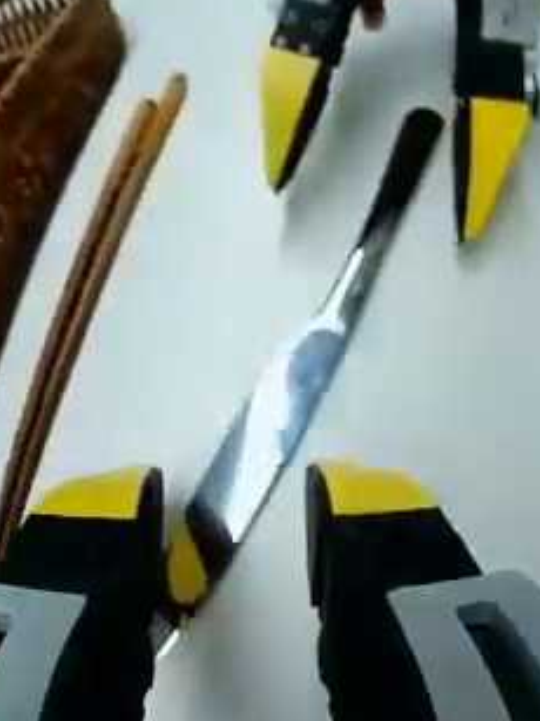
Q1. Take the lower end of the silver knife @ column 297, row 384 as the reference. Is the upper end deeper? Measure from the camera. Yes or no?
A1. yes

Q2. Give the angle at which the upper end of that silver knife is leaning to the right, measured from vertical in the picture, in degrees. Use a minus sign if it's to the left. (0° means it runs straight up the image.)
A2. 29

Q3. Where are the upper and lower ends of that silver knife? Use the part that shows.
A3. column 430, row 110 and column 134, row 638

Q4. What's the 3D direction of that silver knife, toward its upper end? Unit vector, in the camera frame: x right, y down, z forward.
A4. (0.48, -0.82, 0.31)

